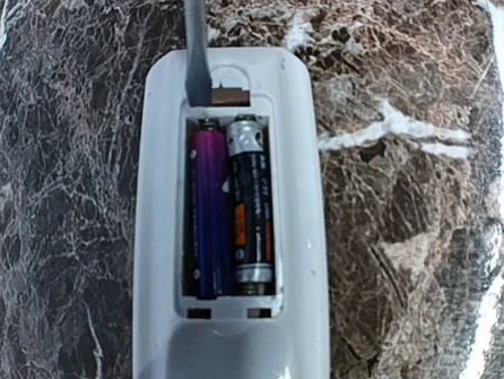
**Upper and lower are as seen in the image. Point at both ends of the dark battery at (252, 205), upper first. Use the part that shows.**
(246, 115) and (256, 294)

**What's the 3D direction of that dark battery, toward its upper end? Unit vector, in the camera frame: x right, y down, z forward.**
x=-0.06, y=-0.95, z=0.32

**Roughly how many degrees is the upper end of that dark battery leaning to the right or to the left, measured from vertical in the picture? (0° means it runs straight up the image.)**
3 degrees to the left

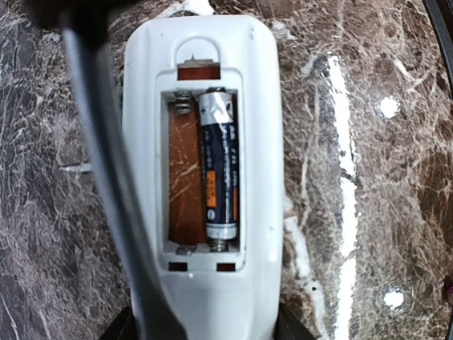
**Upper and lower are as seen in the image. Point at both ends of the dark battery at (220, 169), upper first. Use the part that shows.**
(216, 88) and (223, 250)

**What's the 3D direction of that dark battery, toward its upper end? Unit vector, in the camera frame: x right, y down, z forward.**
x=-0.04, y=-1.00, z=0.00

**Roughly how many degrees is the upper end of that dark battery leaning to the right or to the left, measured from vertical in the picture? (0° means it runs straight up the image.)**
2 degrees to the left

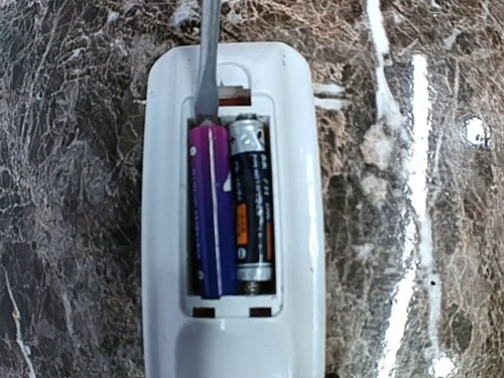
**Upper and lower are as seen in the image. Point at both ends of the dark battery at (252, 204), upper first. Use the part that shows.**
(245, 115) and (258, 293)

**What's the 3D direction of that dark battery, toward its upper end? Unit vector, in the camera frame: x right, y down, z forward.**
x=-0.07, y=-0.98, z=0.17

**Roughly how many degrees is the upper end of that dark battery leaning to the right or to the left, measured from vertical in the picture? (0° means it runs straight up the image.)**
4 degrees to the left

